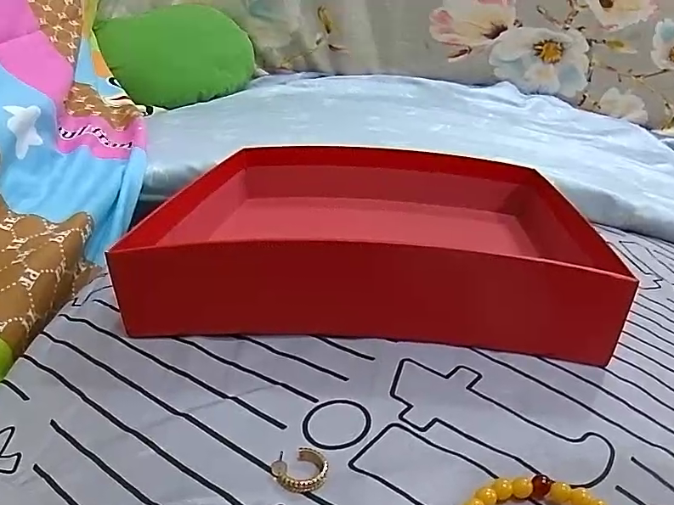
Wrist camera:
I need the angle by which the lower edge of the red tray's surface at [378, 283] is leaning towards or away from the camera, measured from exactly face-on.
26 deg away from the camera
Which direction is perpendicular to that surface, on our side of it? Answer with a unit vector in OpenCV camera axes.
(-0.04, 0.39, -0.92)
